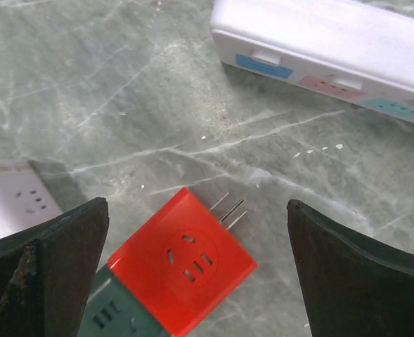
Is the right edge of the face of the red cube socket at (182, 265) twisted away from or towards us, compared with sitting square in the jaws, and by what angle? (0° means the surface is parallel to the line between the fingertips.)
1° towards
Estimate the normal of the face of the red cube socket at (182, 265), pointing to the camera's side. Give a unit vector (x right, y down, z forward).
x=-0.03, y=0.00, z=-1.00
